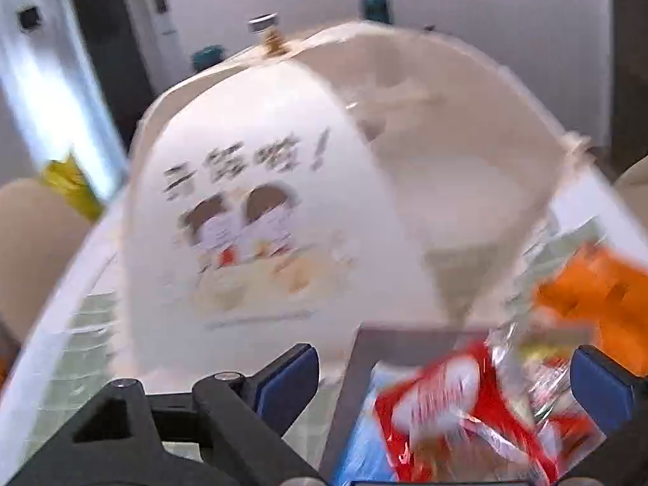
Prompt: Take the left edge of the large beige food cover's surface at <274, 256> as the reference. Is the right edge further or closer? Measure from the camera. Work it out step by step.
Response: Normal (right, down, forward): x=-0.26, y=0.06, z=-0.96
Result: Closer

